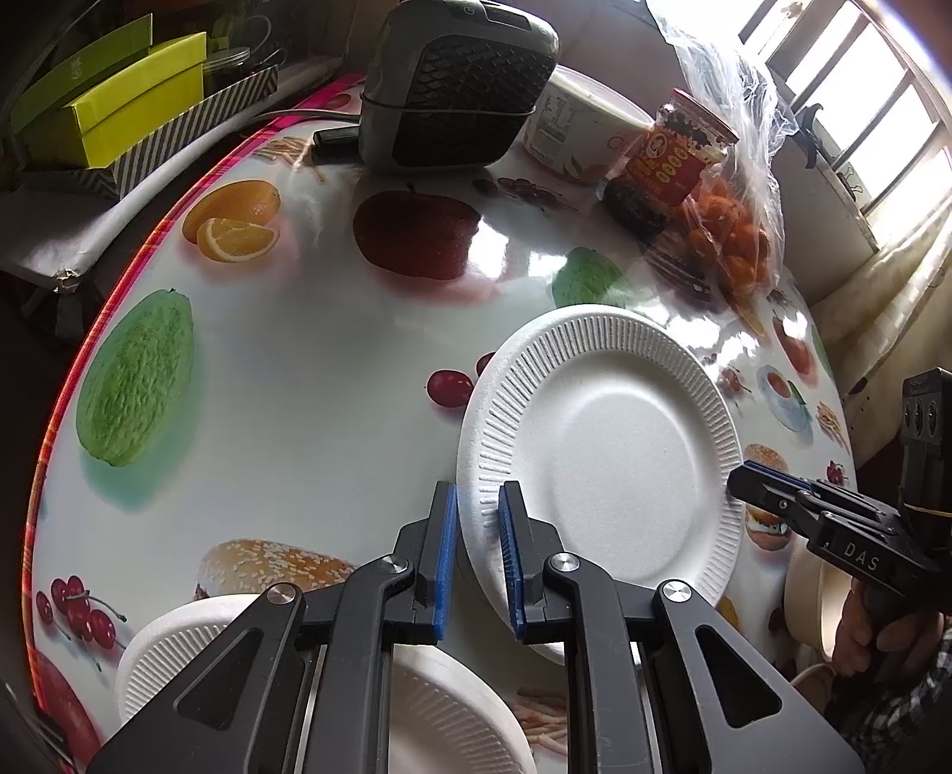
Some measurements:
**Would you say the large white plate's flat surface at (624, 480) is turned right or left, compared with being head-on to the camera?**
Right.

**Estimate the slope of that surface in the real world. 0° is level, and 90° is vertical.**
2 deg.

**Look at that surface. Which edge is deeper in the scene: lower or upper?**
Upper.

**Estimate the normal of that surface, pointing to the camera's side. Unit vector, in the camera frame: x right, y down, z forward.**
[0.32, -0.39, -0.86]

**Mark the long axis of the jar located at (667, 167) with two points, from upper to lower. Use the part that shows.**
(711, 111) and (621, 223)

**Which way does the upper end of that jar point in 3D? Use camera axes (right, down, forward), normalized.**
[0.31, -0.41, -0.86]

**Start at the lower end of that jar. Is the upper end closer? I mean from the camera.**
Yes.

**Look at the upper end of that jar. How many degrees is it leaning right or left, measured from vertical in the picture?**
Right by 39 deg.

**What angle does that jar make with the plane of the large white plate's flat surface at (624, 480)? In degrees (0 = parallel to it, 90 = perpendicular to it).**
89 deg.

